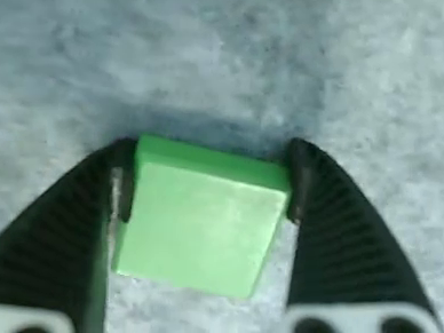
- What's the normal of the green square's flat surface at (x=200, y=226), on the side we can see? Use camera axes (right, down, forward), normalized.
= [0.02, 0.58, -0.82]
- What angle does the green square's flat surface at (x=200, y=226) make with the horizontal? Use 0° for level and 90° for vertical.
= 0°
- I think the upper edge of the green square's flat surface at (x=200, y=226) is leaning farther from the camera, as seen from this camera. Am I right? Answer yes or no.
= No
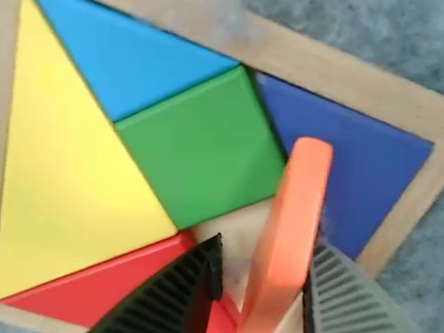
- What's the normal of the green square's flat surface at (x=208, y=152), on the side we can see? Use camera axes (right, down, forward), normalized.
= [-0.09, 0.45, -0.89]
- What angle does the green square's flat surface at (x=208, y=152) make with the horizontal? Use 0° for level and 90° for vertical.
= 3°
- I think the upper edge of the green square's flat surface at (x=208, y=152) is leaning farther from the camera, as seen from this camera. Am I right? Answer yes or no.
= No
